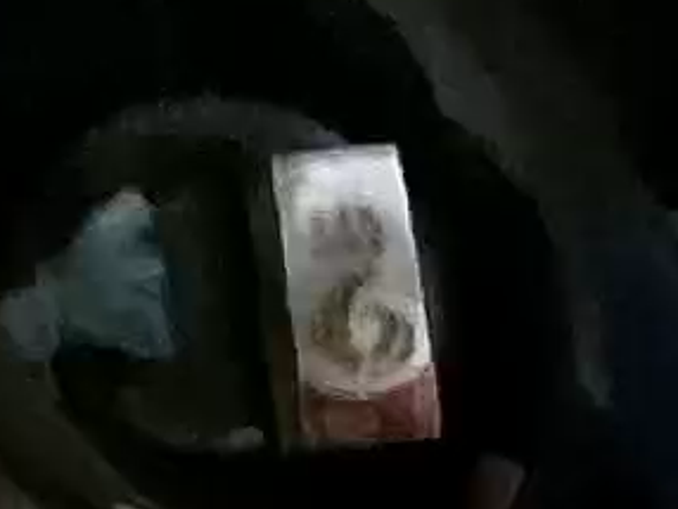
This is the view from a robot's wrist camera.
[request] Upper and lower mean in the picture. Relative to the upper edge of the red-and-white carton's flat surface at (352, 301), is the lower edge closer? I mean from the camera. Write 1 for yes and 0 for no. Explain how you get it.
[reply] Normal (right, down, forward): [0.20, -0.23, -0.95]
Result: 1
